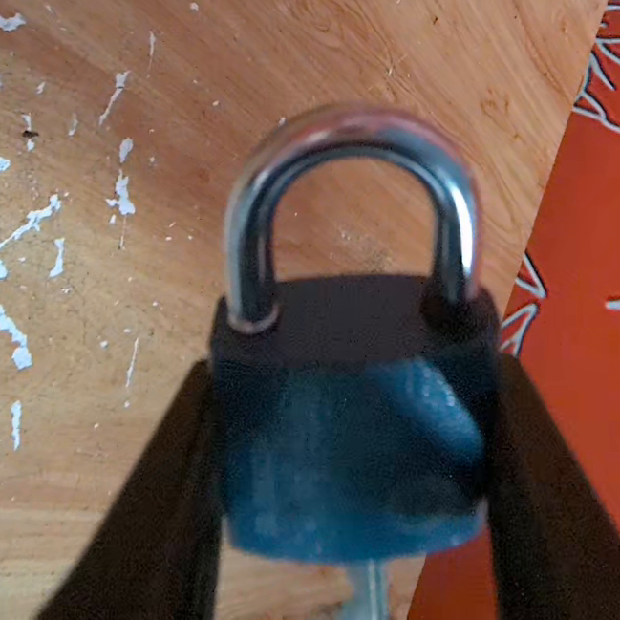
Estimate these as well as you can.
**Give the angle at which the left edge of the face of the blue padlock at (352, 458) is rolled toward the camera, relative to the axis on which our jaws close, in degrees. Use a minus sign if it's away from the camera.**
-3

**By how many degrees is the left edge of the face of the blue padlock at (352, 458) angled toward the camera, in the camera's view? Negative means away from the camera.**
-3

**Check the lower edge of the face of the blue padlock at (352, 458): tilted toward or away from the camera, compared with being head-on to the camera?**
Away.

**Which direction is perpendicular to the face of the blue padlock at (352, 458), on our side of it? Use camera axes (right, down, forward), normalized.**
[-0.08, 0.61, -0.79]

